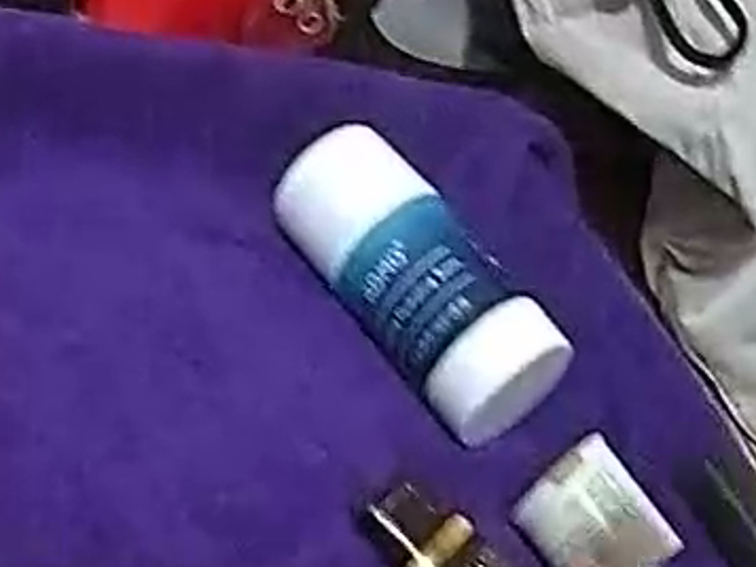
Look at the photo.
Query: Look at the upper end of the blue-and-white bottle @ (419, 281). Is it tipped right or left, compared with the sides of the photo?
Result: left
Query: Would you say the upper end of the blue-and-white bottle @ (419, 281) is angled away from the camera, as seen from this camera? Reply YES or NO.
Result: YES
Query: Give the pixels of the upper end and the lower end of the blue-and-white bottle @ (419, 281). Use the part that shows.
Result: (309, 145) and (521, 421)
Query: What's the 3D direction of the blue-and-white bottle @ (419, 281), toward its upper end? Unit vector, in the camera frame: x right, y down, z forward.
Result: x=-0.58, y=-0.74, z=0.34
